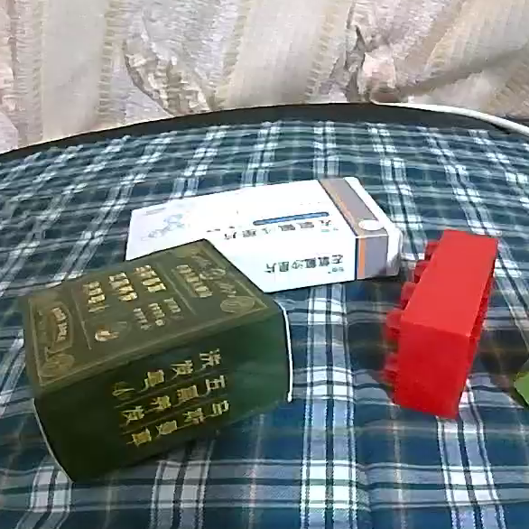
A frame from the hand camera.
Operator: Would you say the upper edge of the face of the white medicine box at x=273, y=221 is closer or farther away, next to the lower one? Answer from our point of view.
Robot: Farther away.
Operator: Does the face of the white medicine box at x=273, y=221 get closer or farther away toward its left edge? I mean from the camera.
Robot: Farther away.
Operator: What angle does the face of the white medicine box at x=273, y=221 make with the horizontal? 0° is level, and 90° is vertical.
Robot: 2 degrees.
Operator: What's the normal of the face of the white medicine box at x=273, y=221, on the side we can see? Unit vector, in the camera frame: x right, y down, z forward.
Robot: [-0.09, -0.86, -0.51]
